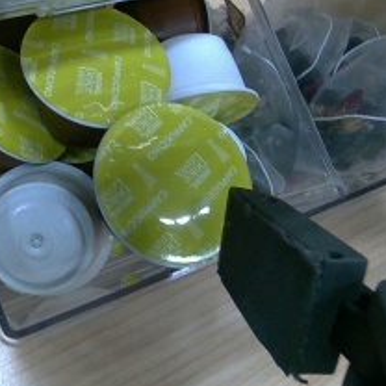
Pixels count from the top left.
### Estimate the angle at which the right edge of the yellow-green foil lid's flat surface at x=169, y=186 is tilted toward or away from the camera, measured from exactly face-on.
25 degrees away from the camera

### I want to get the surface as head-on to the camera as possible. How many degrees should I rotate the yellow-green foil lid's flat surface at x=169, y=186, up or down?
turn it 19 degrees down

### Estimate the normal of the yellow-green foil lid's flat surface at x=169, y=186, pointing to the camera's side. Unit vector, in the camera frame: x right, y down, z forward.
(0.45, -0.28, -0.85)

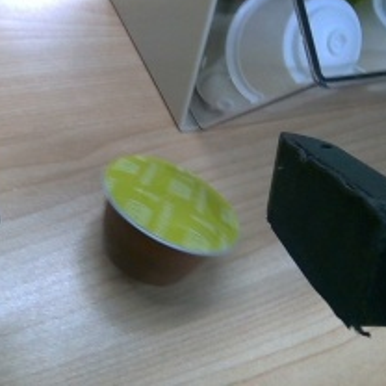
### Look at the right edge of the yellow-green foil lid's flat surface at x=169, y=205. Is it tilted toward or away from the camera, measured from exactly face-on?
away from the camera

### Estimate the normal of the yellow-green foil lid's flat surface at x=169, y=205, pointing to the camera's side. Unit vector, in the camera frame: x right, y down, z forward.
(0.43, -0.70, -0.57)

